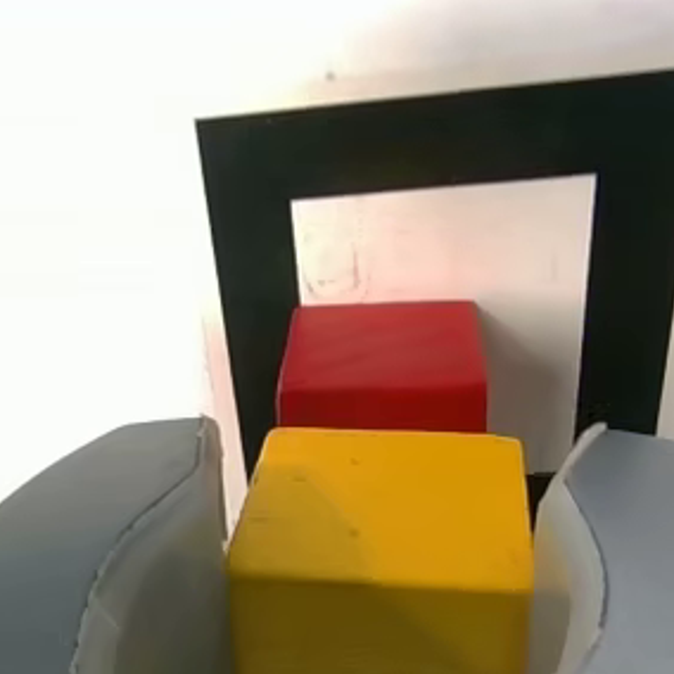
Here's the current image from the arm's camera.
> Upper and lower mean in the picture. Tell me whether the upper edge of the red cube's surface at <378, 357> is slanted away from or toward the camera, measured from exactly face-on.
away
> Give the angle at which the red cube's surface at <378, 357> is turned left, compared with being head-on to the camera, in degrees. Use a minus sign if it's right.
4
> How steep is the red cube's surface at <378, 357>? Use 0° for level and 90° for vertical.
87 degrees
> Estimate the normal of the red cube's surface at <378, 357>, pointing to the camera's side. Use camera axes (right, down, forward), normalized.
x=-0.06, y=-0.89, z=-0.46
